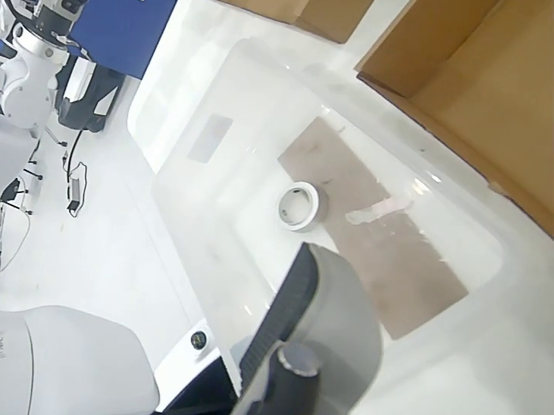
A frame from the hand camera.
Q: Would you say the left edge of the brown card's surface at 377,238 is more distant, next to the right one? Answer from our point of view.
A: yes
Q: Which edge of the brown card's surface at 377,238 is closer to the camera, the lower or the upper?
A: the lower edge
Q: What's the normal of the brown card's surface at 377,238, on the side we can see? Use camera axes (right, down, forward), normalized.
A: (-0.64, -0.21, -0.74)
